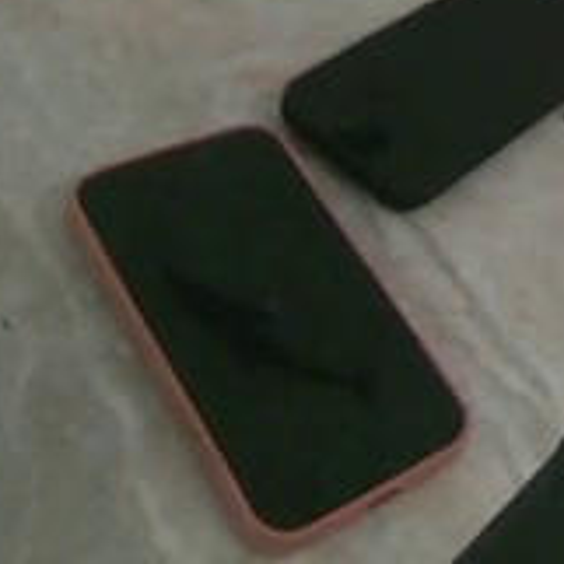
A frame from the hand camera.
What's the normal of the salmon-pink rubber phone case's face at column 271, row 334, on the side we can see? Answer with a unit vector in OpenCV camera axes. x=0.15, y=-0.61, z=-0.78
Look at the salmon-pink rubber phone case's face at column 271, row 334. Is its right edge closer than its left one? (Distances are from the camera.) No
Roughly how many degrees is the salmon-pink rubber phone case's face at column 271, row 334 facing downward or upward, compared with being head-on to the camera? 36° up
